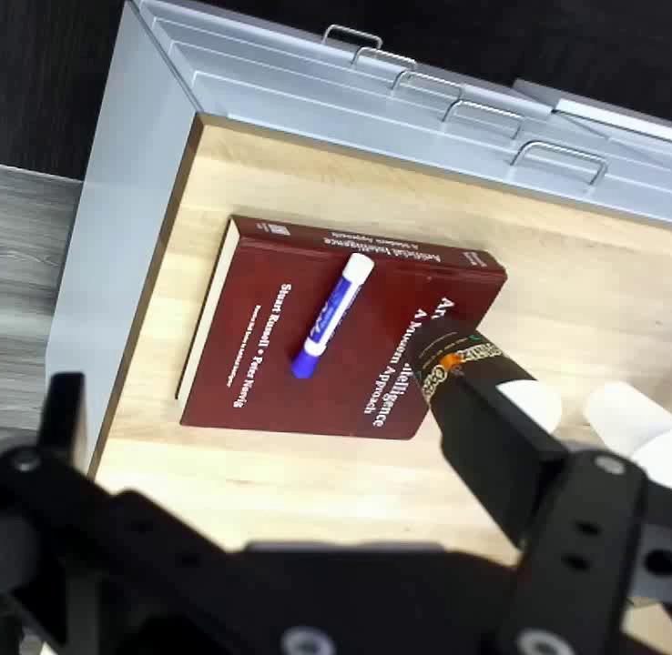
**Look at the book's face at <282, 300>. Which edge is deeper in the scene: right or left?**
Right.

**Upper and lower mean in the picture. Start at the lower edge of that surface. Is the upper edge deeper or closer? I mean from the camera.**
Closer.

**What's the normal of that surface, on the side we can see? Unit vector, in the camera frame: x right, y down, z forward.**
[0.34, 0.58, -0.74]

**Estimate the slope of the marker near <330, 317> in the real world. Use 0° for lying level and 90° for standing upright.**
3°.

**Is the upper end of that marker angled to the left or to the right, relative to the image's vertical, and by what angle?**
30° right.

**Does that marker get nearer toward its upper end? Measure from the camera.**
Yes.

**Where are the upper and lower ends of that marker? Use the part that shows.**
<365, 255> and <295, 376>

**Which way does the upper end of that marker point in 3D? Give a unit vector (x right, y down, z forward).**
[0.44, -0.77, -0.46]

